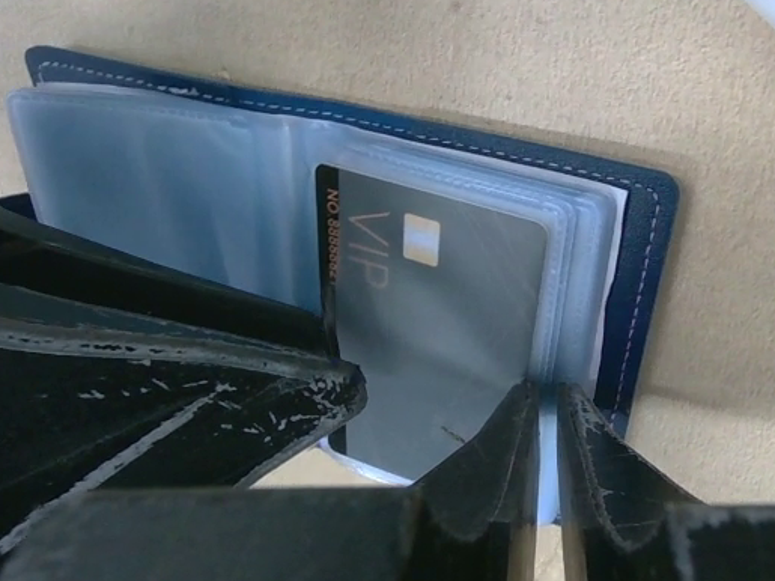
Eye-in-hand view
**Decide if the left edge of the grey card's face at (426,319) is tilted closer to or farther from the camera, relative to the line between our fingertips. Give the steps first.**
Normal (right, down, forward): [-0.52, 0.40, -0.76]
Line between the fingertips: [0.97, 0.00, -0.25]
Result: farther

